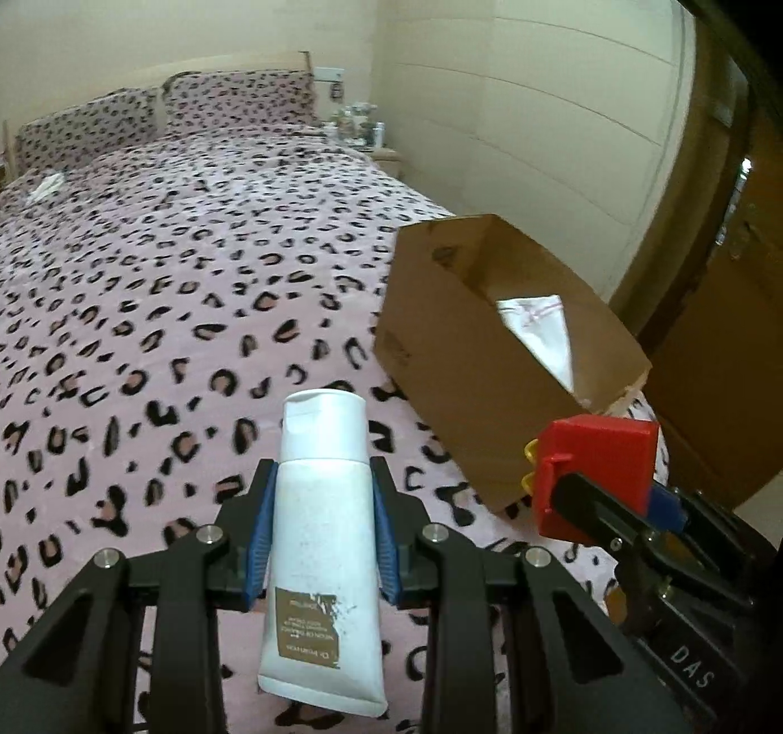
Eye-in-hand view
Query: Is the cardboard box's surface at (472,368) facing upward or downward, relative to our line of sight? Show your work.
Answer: Normal (right, down, forward): (-0.79, 0.36, -0.49)
Result: down
